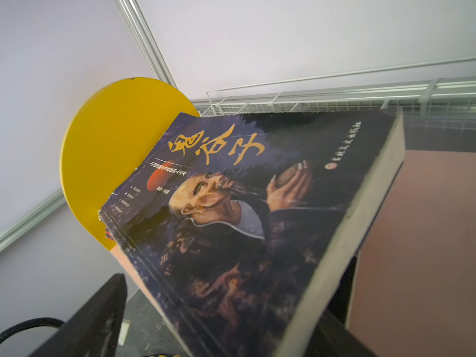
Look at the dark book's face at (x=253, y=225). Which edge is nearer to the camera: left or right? The right edge.
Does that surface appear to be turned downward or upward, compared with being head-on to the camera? Upward.
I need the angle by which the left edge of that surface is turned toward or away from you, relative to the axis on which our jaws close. Away from me by 33°.
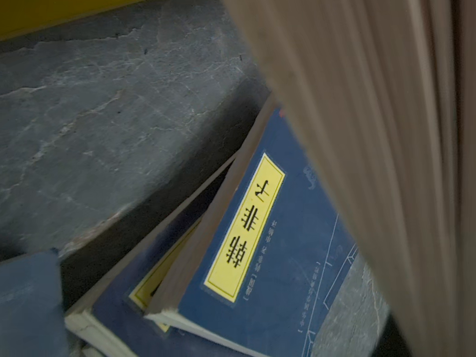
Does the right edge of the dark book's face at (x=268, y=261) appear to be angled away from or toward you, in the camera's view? Away from me.
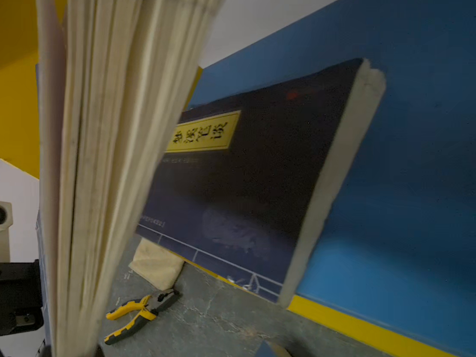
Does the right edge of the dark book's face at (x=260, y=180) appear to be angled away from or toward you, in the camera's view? Toward me.
